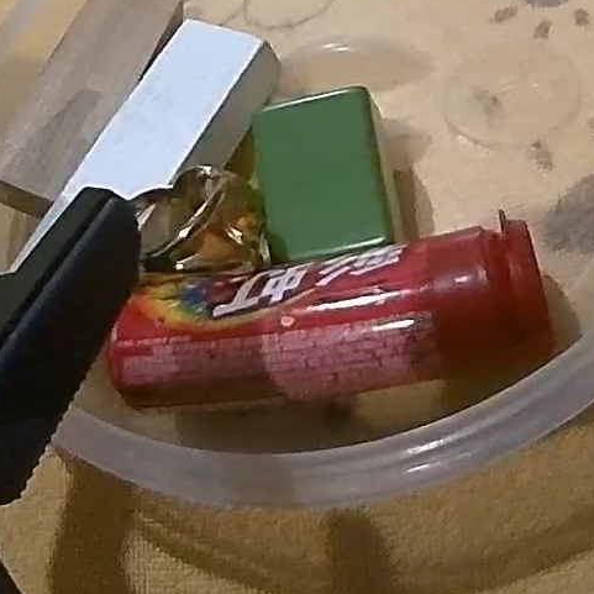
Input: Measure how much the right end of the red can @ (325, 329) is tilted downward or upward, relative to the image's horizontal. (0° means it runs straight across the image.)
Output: 10 degrees upward
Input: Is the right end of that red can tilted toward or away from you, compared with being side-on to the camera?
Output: toward me
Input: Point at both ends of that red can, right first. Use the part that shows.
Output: (542, 283) and (106, 357)
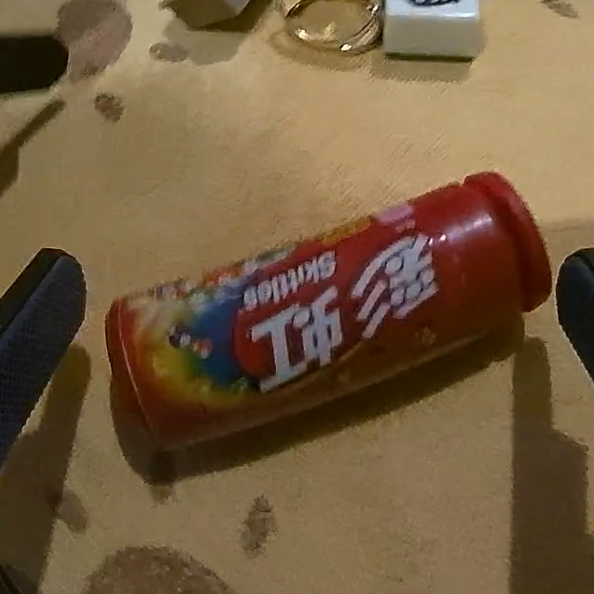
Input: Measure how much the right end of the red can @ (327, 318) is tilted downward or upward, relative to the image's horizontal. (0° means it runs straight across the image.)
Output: 22 degrees upward
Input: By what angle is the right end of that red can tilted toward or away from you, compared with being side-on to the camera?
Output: 4 degrees away from me
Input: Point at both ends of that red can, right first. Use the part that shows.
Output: (535, 222) and (112, 393)
